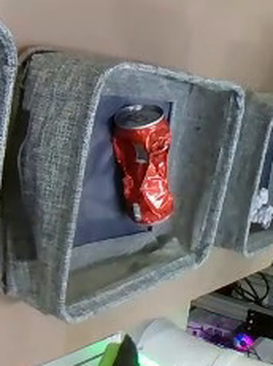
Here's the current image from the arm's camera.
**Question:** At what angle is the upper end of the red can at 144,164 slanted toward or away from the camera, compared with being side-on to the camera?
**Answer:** 29° toward the camera

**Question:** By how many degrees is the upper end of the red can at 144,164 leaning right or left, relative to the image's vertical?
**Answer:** 7° left

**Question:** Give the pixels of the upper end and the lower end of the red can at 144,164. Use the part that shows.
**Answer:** 136,104 and 152,224

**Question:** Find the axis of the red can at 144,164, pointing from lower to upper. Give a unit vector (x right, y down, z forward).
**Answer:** [-0.13, -0.86, -0.50]

